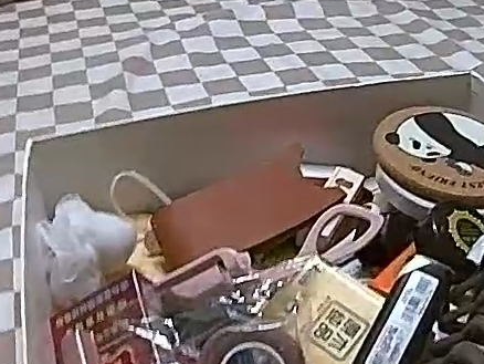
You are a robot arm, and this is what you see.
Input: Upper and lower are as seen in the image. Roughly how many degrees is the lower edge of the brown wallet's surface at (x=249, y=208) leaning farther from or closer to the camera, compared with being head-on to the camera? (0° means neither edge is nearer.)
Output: closer by 31°
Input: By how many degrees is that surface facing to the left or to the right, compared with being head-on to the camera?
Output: right by 5°
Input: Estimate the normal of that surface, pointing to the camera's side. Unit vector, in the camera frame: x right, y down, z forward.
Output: [0.07, -0.54, -0.84]
